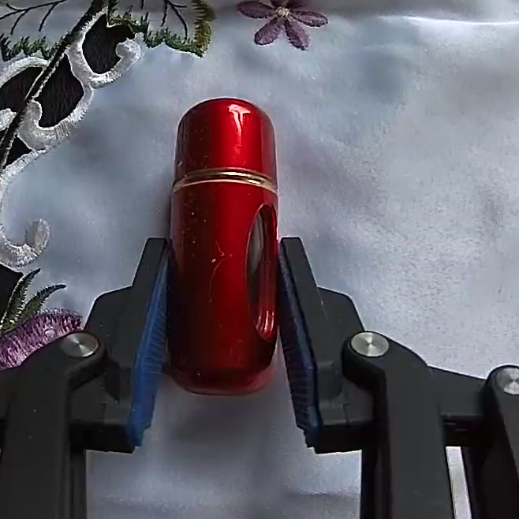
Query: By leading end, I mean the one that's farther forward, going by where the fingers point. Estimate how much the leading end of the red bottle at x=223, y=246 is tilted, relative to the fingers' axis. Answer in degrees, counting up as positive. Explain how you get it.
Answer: Ends: upper x=220, y=98; lower x=225, y=393
Axis, lower to upper (right, down, forward): (-0.04, -0.99, 0.12)
Fingers: (-0.07, -0.51, 0.85)
Result: 52
